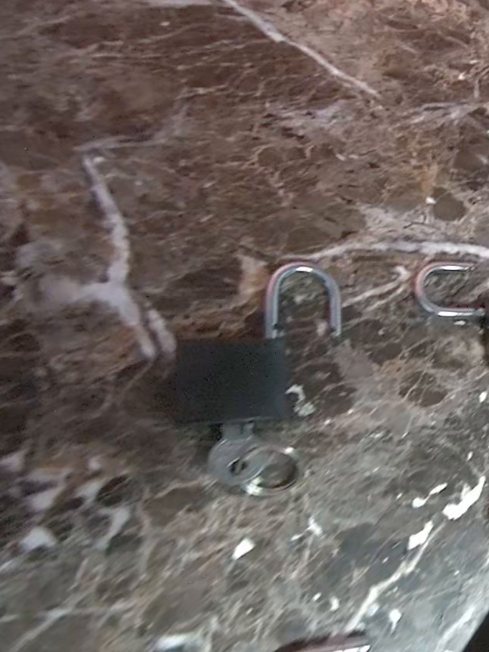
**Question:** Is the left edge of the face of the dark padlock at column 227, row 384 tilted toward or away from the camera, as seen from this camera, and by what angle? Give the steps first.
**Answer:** Normal (right, down, forward): [0.02, -0.21, -0.98]
Result: 0 degrees

